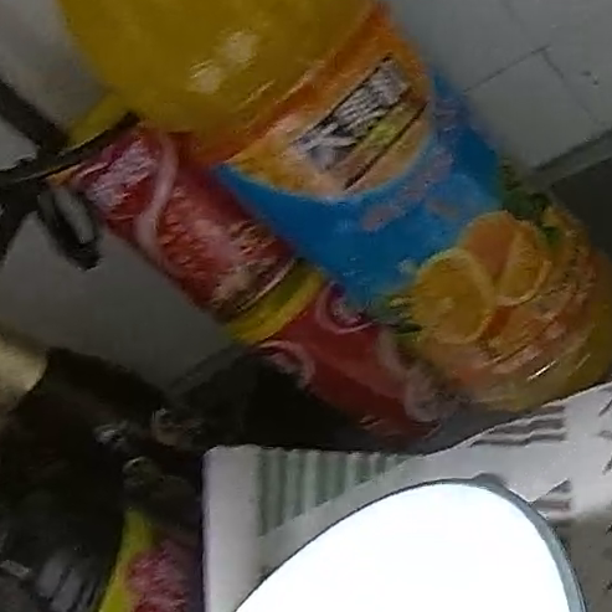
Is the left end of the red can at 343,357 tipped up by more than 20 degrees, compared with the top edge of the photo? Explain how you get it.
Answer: Ends: left 253,286; right 433,428
Result: yes
